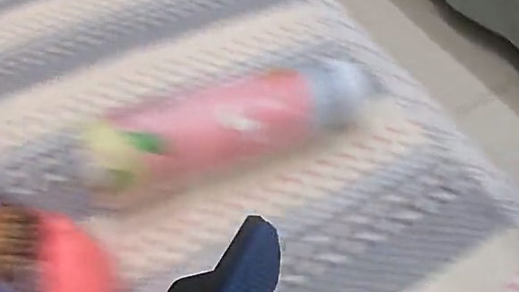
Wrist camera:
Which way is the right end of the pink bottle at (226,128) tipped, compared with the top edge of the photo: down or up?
up

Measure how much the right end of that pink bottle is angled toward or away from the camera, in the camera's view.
away by 13°

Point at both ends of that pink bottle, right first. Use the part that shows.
(370,86) and (83,170)

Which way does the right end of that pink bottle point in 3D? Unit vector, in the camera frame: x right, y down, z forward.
(0.92, -0.29, 0.26)

